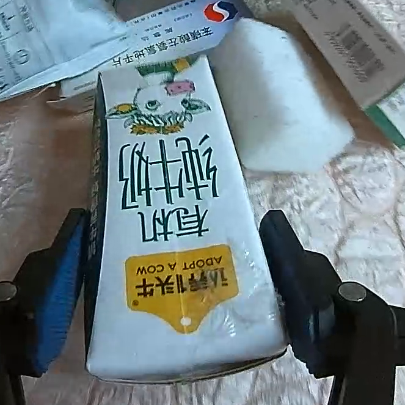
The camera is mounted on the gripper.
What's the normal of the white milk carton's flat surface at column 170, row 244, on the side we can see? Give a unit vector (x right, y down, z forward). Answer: (-0.06, -0.56, -0.82)
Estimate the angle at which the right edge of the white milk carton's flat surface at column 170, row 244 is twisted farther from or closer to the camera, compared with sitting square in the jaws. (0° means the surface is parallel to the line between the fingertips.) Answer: 7 deg closer to the camera.
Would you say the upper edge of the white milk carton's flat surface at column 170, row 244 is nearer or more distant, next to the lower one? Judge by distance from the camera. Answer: More distant.
